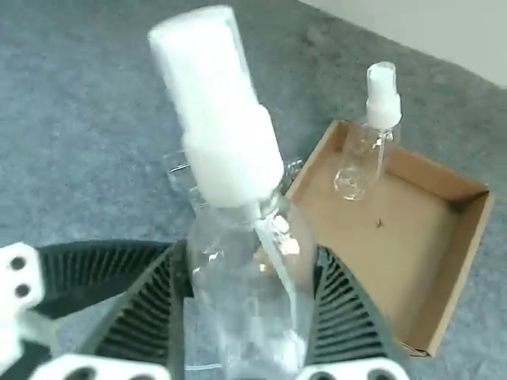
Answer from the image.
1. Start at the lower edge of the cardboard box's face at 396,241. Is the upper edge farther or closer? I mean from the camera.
Farther.
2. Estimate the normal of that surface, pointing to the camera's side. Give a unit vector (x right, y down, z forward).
[-0.05, -0.42, -0.90]
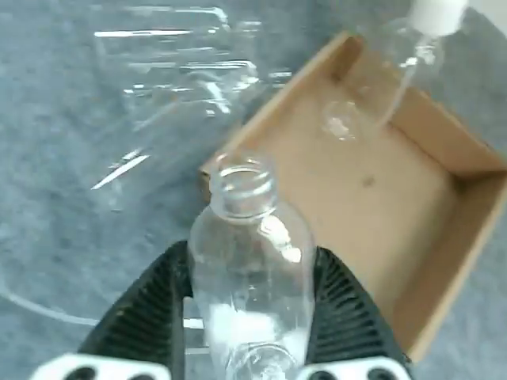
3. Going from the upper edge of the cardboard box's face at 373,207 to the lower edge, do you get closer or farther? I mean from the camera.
Closer.
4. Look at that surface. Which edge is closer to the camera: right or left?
The left edge.
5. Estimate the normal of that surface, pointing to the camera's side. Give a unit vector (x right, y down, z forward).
[0.18, -0.31, -0.94]
